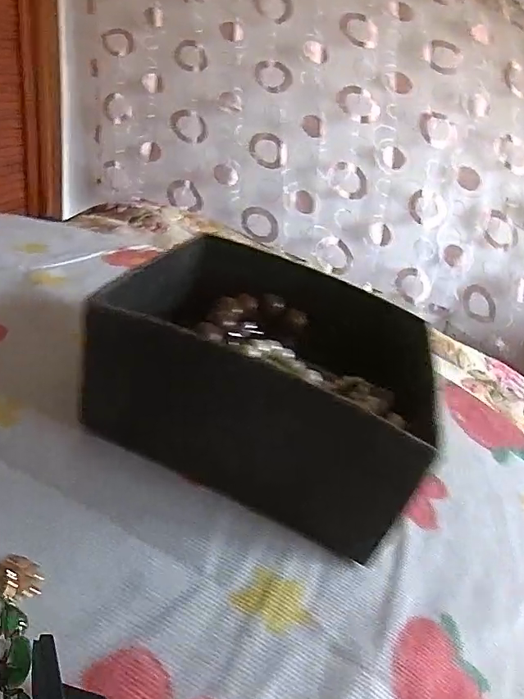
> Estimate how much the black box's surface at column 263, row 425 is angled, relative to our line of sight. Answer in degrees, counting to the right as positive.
-19
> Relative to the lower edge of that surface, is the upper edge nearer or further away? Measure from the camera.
nearer
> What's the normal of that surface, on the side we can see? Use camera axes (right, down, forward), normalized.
[-0.26, 0.37, -0.89]
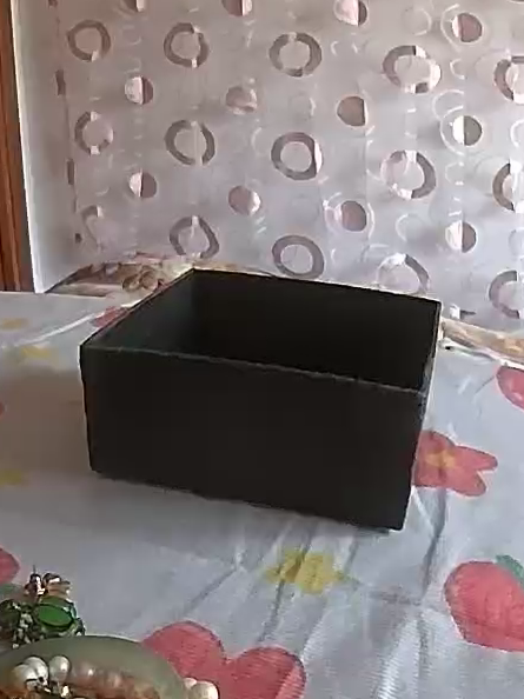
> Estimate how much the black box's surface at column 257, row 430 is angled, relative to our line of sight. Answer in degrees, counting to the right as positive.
-18
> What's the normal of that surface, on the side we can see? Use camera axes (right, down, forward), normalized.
[-0.27, 0.32, -0.91]
